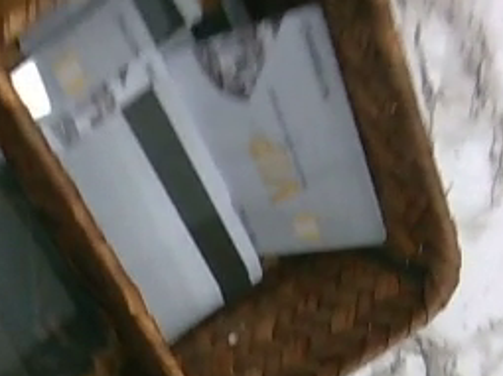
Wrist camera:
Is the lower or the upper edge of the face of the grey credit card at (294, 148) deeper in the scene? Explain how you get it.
Normal (right, down, forward): (-0.31, 0.57, -0.76)
Result: The lower edge

